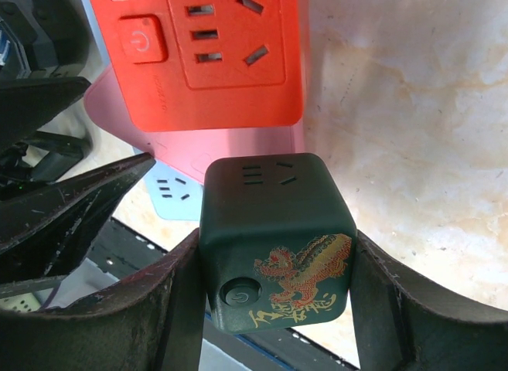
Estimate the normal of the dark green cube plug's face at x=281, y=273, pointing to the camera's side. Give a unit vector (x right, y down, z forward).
x=0.06, y=0.47, z=-0.88
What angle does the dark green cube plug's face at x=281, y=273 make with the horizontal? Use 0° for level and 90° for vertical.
36°
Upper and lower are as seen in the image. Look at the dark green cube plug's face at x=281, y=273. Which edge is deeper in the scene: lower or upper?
Lower
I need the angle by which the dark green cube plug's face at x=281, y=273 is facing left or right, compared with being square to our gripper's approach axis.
Right by 9°
